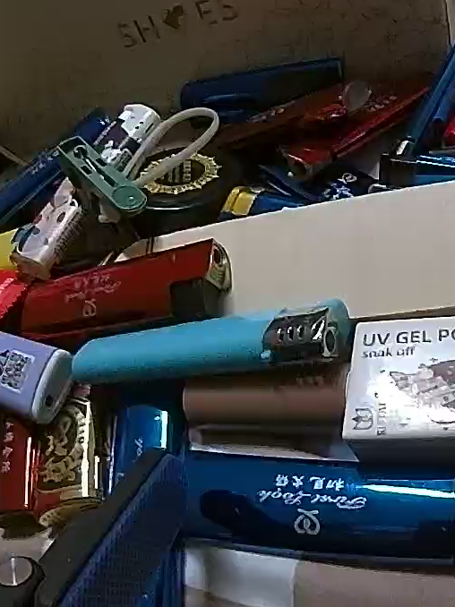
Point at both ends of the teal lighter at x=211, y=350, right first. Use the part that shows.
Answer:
x=355, y=333 and x=69, y=366
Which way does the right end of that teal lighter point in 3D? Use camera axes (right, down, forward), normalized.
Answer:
[0.83, -0.13, -0.54]
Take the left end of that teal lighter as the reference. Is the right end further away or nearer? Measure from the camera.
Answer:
Nearer
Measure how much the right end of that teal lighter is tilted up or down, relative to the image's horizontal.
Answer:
Up by 7°
